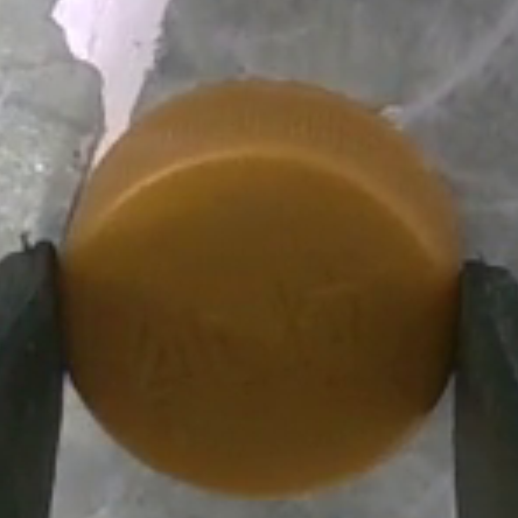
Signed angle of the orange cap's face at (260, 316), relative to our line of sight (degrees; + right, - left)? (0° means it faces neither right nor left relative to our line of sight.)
-5

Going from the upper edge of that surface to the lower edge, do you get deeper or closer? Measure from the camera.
deeper

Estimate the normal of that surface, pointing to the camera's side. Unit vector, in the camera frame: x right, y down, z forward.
[-0.08, 0.41, -0.91]

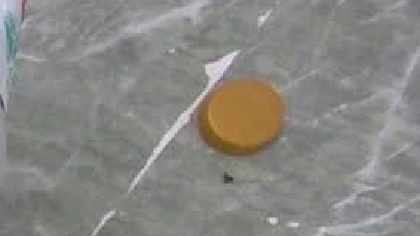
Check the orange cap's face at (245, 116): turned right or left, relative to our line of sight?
right

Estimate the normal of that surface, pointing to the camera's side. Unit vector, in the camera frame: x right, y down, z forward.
[0.25, -0.39, -0.88]

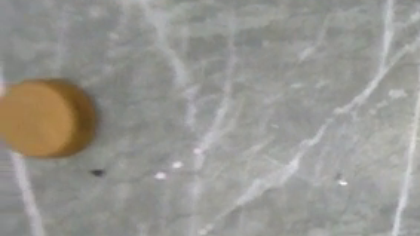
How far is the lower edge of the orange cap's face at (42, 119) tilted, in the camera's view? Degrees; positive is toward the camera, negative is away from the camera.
-7

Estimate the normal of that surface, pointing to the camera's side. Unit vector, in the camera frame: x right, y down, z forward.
[-0.56, 0.09, -0.82]

